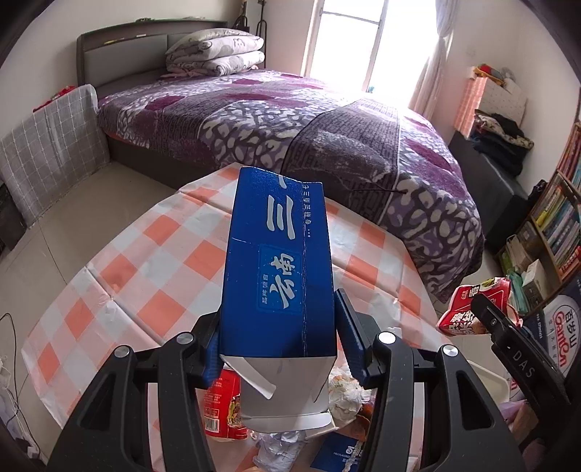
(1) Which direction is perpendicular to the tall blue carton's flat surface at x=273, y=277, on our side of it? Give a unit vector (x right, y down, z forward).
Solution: (0.29, -0.42, -0.86)
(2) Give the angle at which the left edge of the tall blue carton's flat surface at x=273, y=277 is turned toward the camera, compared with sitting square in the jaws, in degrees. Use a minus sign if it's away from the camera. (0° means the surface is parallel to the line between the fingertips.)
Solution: 15
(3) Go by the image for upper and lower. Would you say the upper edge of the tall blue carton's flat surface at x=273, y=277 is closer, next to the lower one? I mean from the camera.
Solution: no
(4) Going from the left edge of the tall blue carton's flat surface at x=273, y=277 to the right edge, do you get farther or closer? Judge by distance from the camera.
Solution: farther
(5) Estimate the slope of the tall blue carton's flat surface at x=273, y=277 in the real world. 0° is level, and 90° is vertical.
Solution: 18°
